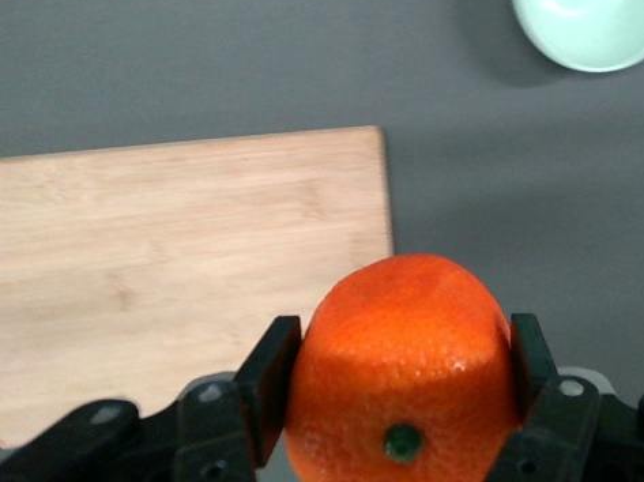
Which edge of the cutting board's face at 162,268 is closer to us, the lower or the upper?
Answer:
upper
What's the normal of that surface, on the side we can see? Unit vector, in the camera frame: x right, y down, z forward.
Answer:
[-0.02, 0.42, -0.91]
